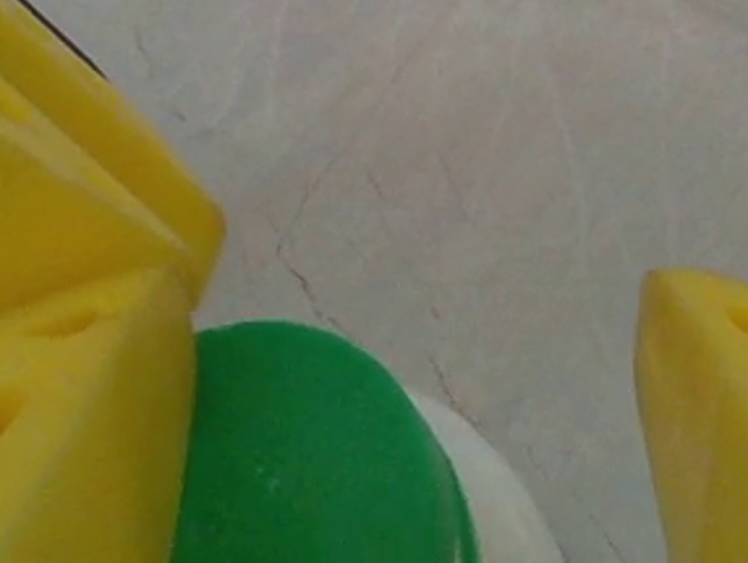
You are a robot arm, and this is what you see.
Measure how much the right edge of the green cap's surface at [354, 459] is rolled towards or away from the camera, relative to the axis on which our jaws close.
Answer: 13 degrees towards
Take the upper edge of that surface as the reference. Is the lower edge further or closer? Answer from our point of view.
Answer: closer
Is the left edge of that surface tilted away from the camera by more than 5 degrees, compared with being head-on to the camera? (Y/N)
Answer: Y
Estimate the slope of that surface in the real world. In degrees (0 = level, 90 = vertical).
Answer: 4 degrees
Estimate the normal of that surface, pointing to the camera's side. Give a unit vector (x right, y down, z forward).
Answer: [-0.25, -0.54, -0.80]
